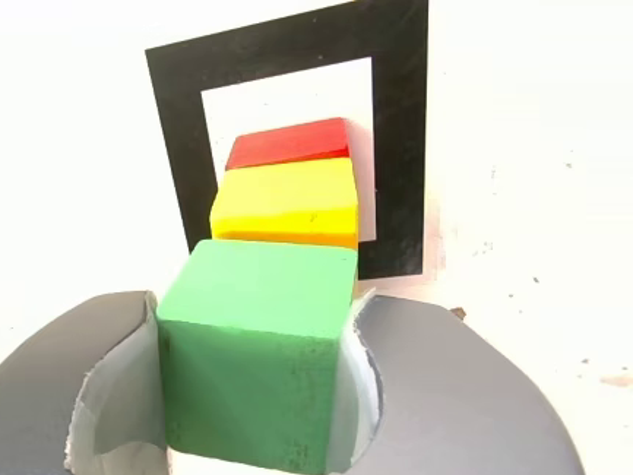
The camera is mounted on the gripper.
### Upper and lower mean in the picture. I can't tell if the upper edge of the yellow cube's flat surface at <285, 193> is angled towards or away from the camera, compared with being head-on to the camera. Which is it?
Away from the camera

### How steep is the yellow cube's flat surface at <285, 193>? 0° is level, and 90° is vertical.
88°

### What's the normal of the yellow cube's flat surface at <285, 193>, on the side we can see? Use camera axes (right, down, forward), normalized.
(-0.03, -0.89, -0.45)

